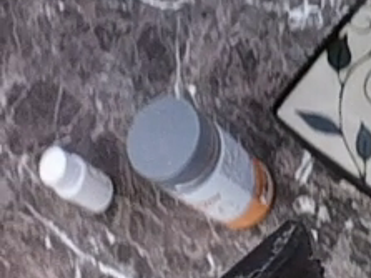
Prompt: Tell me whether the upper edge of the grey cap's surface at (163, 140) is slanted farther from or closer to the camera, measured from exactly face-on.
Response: farther from the camera

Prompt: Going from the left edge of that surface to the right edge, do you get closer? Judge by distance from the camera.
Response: yes

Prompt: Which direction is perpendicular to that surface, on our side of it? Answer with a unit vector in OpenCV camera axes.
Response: [-0.49, -0.38, -0.79]

